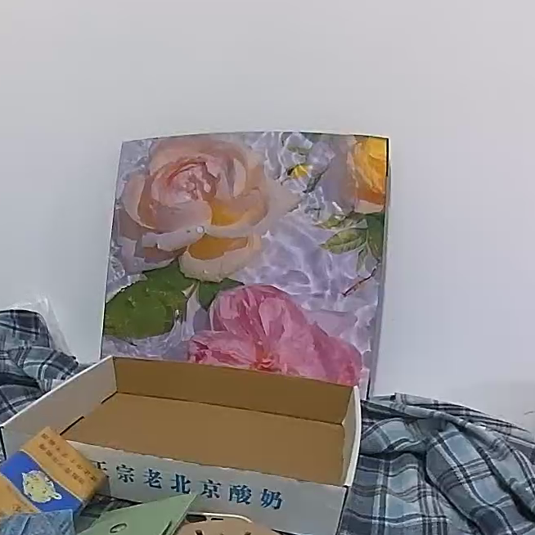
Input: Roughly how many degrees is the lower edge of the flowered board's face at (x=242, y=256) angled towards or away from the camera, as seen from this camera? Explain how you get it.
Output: Normal (right, down, forward): (-0.24, -0.19, -0.95)
Result: Towards the camera by 12°.
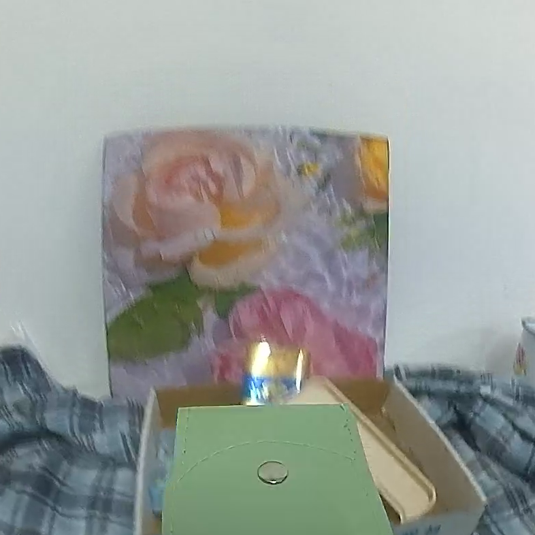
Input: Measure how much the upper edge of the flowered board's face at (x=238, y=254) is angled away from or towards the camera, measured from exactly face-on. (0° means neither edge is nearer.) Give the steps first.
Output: Normal (right, down, forward): (0.12, -0.04, -0.99)
Result: Away from the camera by 4°.
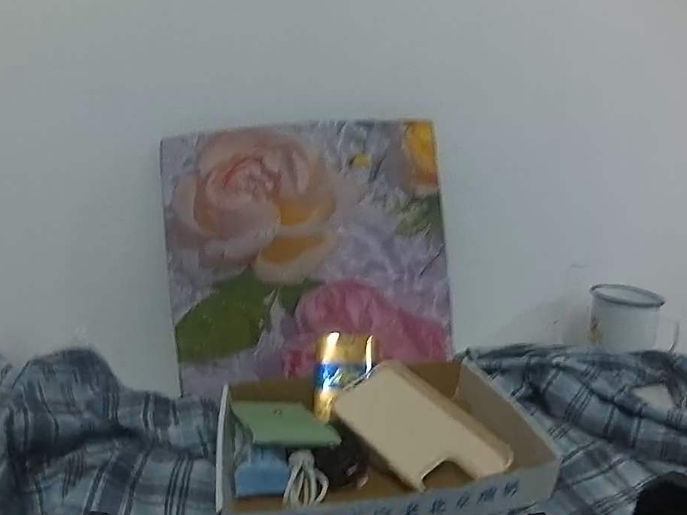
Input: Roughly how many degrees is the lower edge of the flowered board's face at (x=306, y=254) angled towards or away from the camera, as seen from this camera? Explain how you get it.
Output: Normal (right, down, forward): (0.14, -0.09, -0.99)
Result: Towards the camera by 6°.
